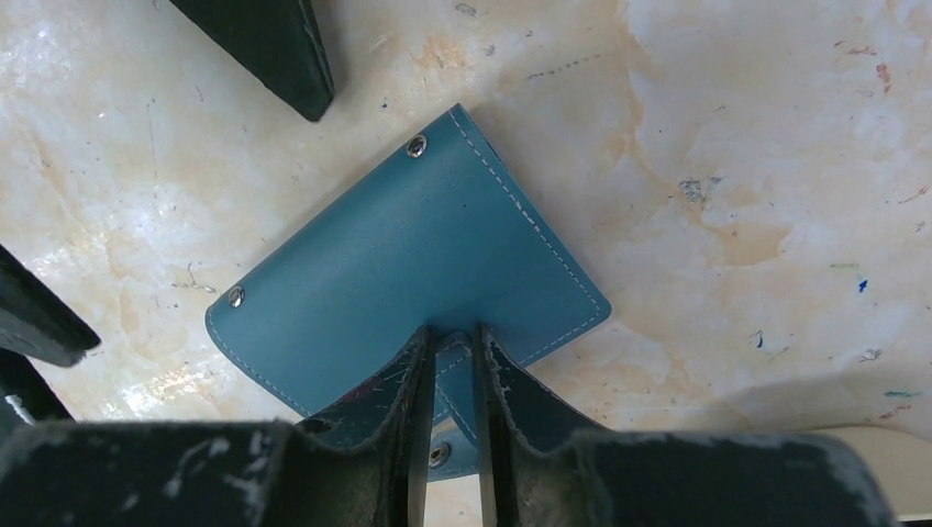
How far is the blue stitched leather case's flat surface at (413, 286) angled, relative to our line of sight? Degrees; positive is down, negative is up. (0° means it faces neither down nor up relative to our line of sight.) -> 26
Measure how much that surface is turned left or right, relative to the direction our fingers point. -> Right by 1°.
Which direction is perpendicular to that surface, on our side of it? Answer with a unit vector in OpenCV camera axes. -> (0.02, 0.40, -0.92)
